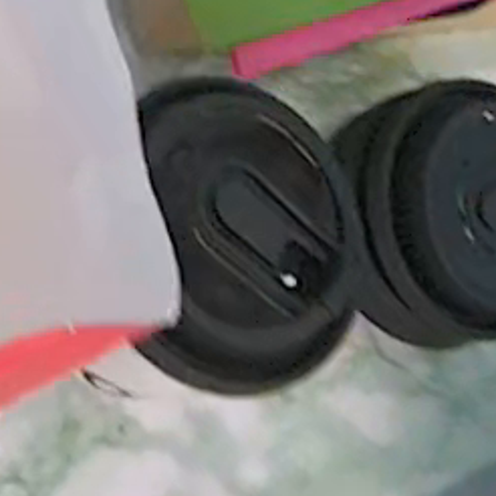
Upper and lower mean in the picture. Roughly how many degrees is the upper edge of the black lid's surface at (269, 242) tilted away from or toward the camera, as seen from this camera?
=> 18 deg away from the camera
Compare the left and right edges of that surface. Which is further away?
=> the right edge
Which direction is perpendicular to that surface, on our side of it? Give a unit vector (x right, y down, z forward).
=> [0.38, -0.28, -0.88]
